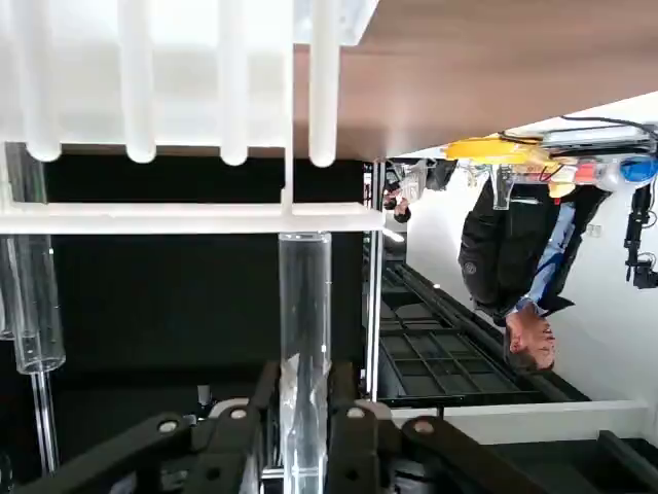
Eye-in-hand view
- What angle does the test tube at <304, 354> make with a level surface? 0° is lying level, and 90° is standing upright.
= 87°
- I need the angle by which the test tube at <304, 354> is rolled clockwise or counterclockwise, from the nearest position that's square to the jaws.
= 1° clockwise
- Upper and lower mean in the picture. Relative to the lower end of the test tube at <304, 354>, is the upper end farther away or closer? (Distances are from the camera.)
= closer
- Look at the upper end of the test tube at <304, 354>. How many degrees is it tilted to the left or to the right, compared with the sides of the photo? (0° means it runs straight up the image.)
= 0°
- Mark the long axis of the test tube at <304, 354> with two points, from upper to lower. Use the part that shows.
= <303, 233> and <305, 493>
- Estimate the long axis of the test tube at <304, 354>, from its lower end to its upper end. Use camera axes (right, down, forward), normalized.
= [0.00, -1.00, -0.10]
